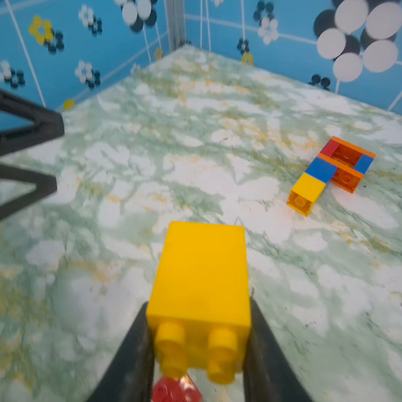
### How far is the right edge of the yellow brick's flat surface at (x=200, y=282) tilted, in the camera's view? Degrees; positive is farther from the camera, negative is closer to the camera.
3

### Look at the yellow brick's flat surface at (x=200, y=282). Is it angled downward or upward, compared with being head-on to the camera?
Up

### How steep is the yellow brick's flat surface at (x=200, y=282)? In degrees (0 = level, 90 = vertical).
12 degrees

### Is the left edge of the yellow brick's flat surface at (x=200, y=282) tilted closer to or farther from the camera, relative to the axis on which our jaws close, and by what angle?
Closer by 1 degree

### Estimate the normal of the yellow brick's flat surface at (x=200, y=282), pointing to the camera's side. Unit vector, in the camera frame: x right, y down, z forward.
(0.05, -0.75, -0.66)

